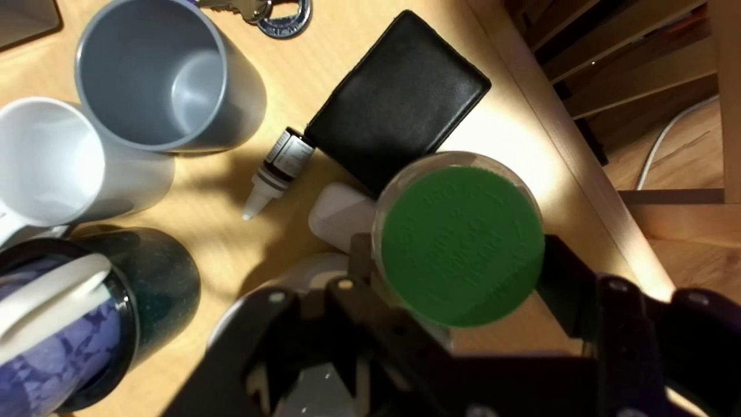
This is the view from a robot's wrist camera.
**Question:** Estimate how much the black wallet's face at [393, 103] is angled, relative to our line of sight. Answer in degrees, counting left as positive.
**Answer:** 5

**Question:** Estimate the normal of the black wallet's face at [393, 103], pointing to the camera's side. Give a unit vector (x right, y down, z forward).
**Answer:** [-0.14, 0.08, -0.99]

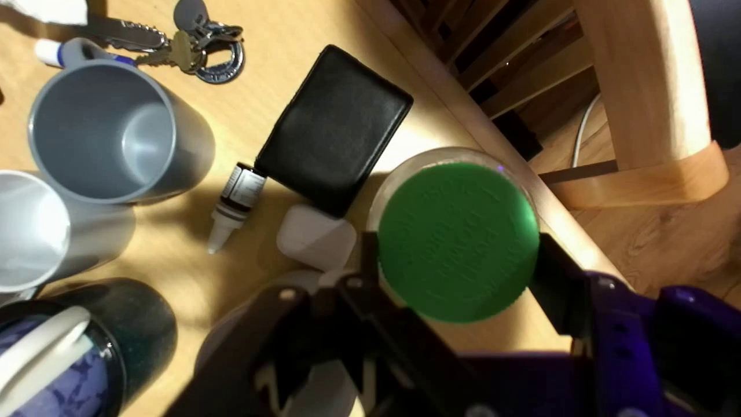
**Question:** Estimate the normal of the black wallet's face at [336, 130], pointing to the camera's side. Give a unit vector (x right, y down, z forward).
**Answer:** [-0.04, 0.05, -1.00]

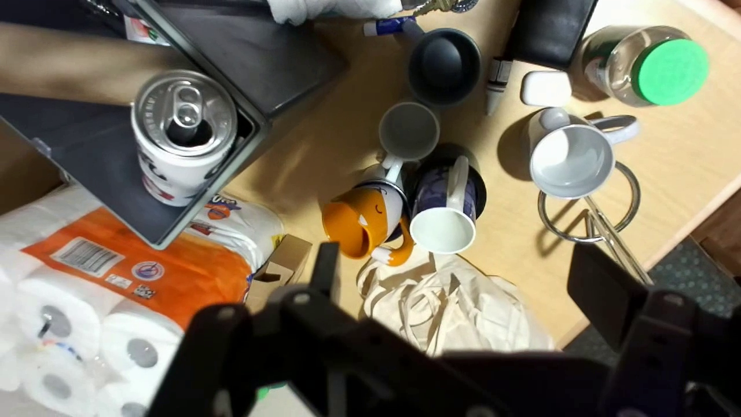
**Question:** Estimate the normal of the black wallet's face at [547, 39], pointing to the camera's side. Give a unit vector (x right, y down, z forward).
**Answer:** [-0.24, 0.47, -0.85]

